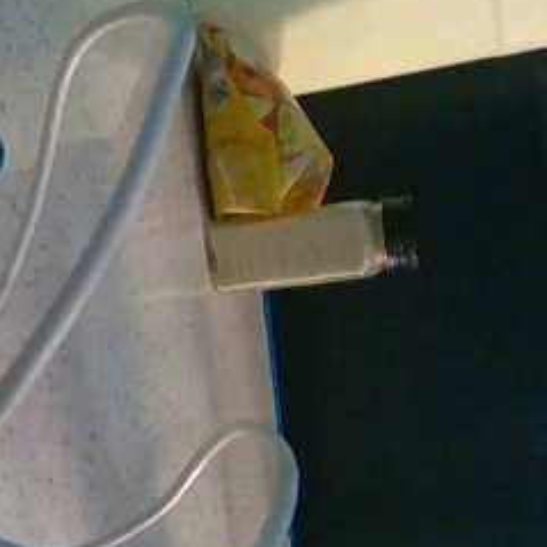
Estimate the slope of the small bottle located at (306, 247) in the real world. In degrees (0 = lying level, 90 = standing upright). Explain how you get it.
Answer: Ends: right (415, 232); left (208, 261)
Axis, left to right (right, down, forward): x=0.97, y=-0.12, z=-0.20
Up: x=0.97, y=-0.11, z=-0.20
Result: 90°
